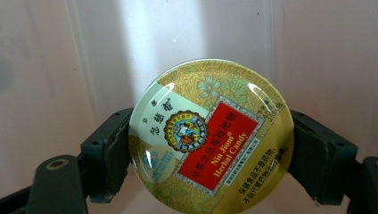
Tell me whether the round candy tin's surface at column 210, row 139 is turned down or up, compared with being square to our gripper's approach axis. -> Up.
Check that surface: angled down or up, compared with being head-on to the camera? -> Down.
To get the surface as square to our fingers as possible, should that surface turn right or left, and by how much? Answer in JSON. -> {"turn": "right", "degrees": 2}
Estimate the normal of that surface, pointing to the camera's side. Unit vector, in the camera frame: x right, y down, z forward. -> (-0.02, 0.17, -0.99)
